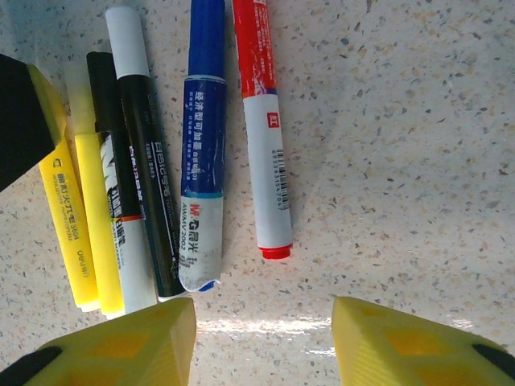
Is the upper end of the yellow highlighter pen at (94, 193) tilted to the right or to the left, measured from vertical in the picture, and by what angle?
To the left by 8 deg.
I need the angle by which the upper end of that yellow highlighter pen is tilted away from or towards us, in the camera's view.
Towards us by 1 deg.
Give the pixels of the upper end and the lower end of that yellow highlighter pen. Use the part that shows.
(75, 61) and (113, 317)
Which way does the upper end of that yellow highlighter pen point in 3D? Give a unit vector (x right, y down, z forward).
[-0.11, -0.99, -0.07]
